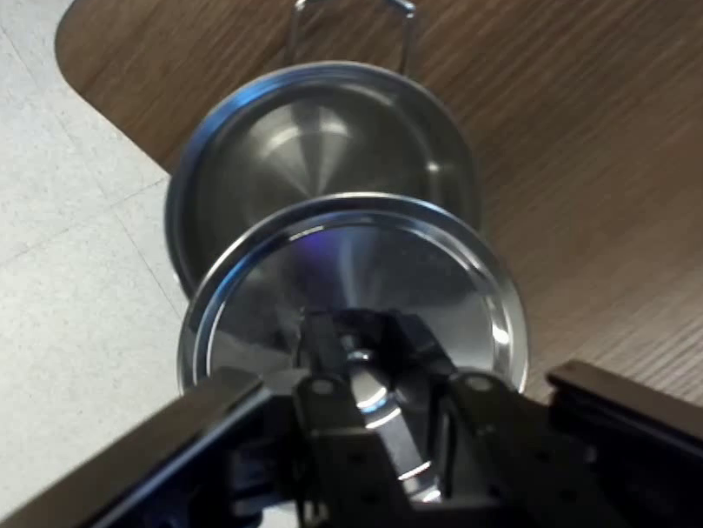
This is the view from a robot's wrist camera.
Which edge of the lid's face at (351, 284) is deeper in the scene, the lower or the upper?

The lower edge.

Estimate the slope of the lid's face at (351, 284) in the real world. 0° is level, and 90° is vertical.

7°.

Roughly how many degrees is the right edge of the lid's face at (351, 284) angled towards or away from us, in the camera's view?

Away from us by 6°.

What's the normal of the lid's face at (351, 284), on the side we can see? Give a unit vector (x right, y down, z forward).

x=0.11, y=0.22, z=-0.97

